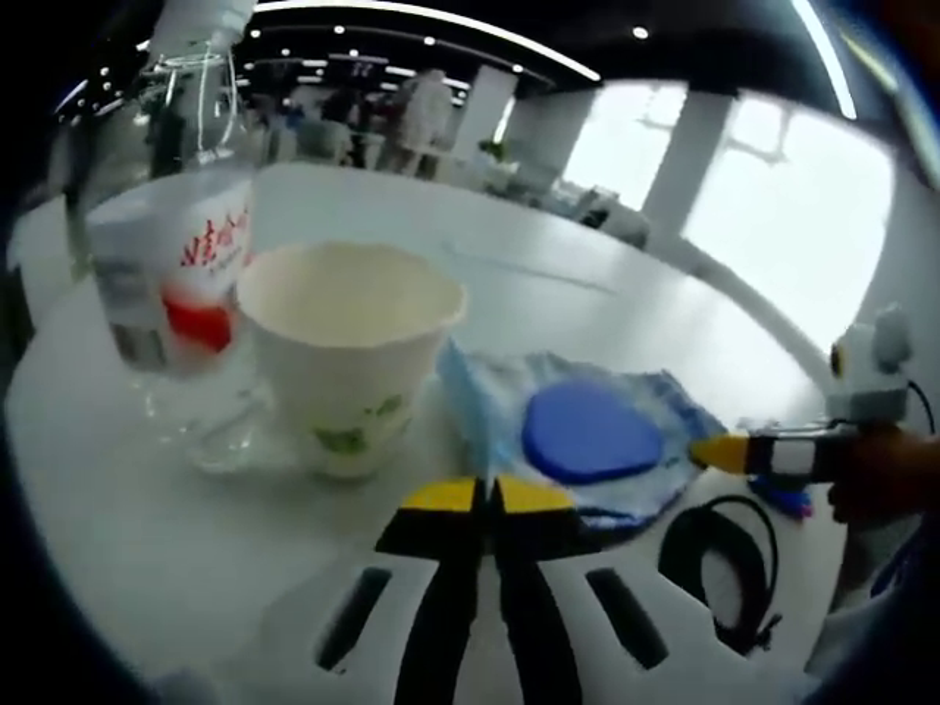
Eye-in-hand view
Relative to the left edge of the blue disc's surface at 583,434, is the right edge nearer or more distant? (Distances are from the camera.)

more distant

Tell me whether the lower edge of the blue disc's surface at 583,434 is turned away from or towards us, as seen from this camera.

towards

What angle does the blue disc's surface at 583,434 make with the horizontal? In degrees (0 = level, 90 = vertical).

2°

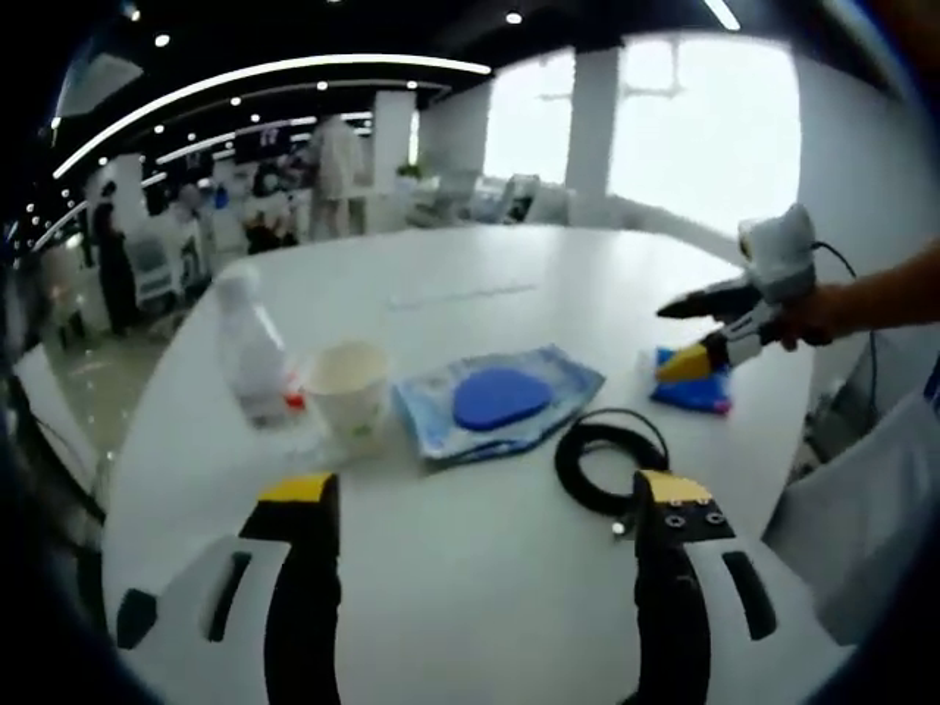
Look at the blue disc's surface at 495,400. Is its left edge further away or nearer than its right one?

nearer

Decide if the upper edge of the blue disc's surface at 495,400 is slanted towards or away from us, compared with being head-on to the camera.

away

